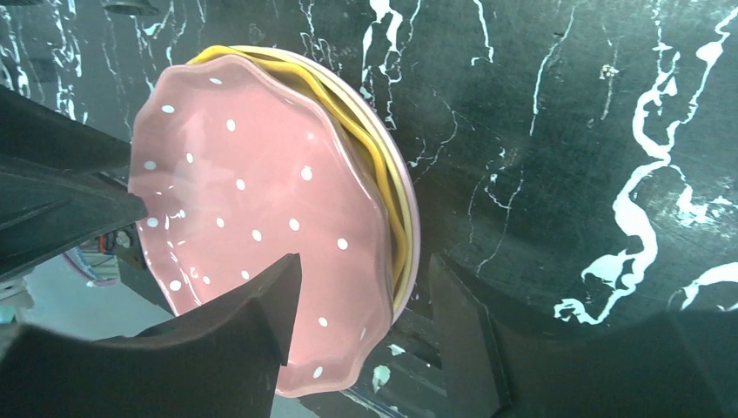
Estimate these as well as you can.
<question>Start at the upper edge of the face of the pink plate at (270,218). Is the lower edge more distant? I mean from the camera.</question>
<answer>yep</answer>
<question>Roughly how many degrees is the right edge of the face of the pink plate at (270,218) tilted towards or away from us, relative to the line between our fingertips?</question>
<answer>towards by 31 deg</answer>
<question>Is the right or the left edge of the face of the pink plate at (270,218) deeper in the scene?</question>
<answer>left</answer>
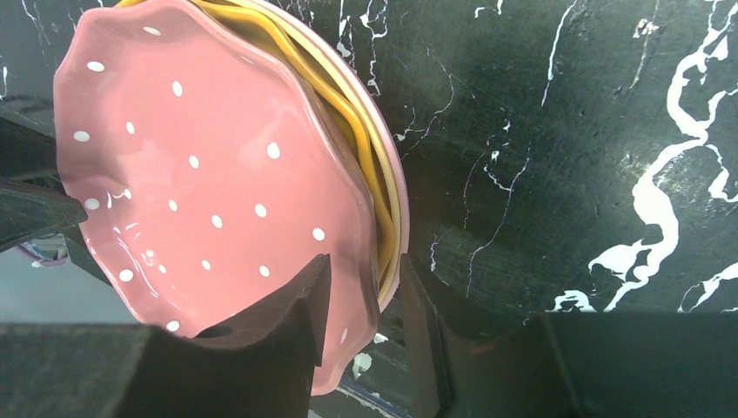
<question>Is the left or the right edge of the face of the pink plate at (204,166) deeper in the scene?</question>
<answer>left</answer>
